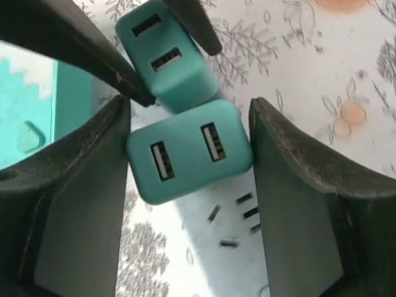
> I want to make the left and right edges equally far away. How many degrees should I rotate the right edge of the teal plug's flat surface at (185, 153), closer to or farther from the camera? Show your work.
Normal (right, down, forward): x=-0.01, y=0.11, z=-0.99
Result: turn it farther from the camera by 3°
